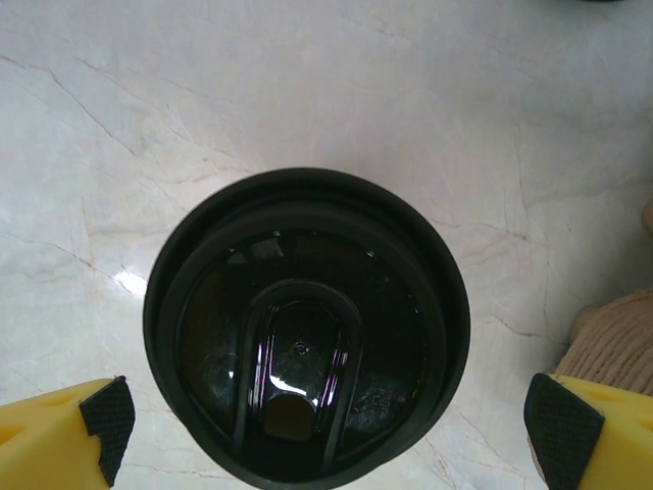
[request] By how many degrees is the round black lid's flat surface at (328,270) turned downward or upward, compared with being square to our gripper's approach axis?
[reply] 17 deg upward
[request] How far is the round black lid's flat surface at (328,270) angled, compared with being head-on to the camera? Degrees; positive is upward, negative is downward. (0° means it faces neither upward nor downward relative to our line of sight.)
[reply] -12
